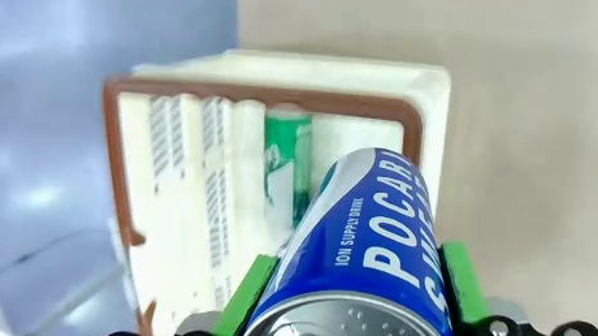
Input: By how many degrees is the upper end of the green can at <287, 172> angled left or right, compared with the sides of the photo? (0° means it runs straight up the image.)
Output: 2 degrees right
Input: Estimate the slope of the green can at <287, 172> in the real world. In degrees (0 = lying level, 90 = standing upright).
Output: 2 degrees
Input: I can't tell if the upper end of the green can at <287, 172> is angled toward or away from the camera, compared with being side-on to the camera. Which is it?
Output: Toward
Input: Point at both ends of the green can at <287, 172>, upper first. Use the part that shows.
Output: <290, 104> and <286, 240>
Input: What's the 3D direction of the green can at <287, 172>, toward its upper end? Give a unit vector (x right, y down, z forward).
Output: [0.04, -0.92, -0.39]
